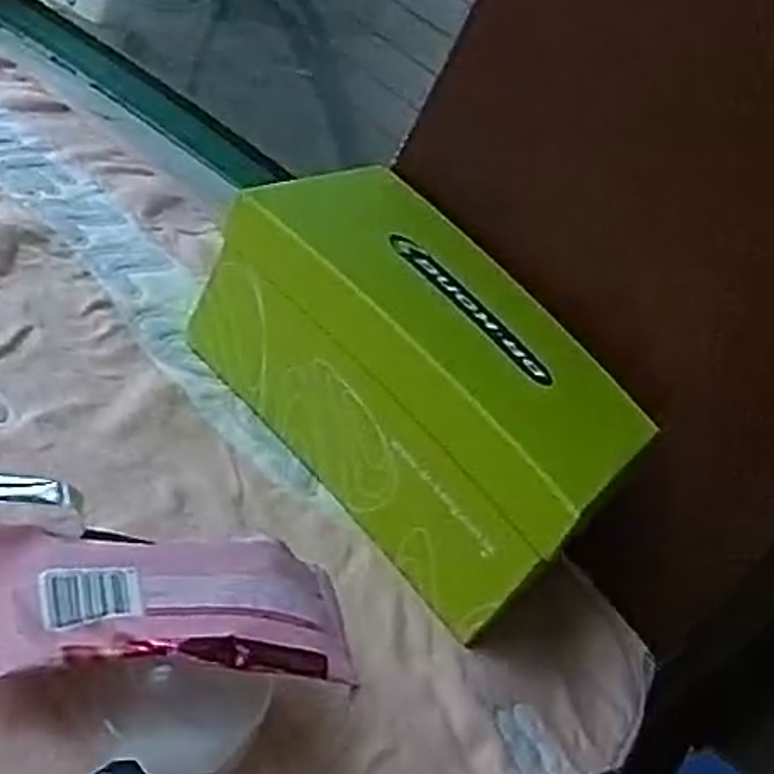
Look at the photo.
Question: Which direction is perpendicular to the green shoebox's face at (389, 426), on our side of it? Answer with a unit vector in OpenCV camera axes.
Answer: x=-0.49, y=0.22, z=-0.84

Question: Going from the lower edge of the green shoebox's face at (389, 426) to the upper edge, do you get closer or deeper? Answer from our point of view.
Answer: Closer

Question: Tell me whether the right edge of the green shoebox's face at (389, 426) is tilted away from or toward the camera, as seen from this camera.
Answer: Toward

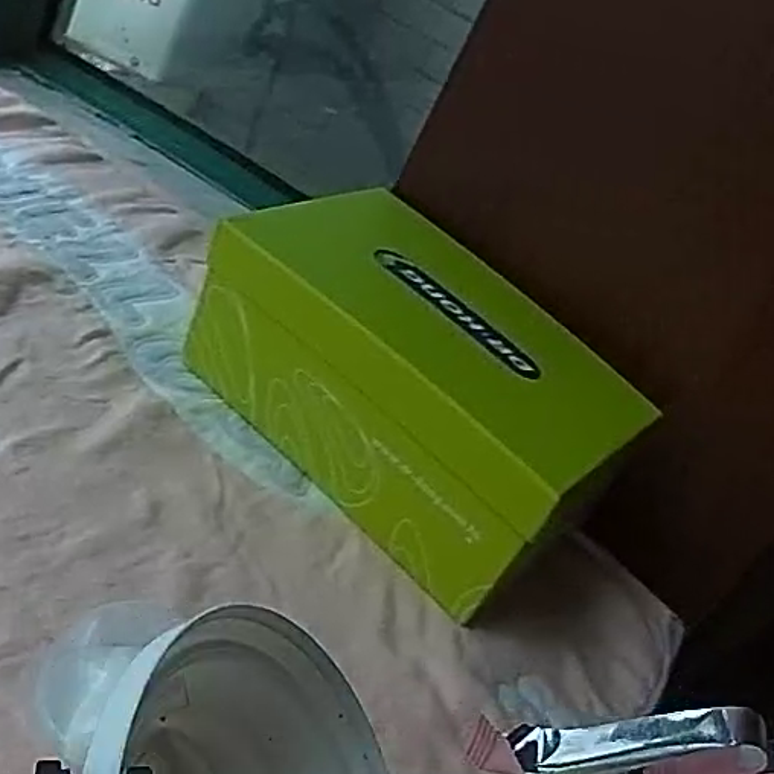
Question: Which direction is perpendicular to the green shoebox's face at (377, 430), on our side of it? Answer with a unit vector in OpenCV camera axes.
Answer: x=-0.57, y=0.25, z=-0.79

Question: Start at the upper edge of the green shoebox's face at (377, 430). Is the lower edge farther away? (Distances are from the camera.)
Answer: Yes

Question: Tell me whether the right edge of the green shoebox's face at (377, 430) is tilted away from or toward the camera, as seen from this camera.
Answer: Toward

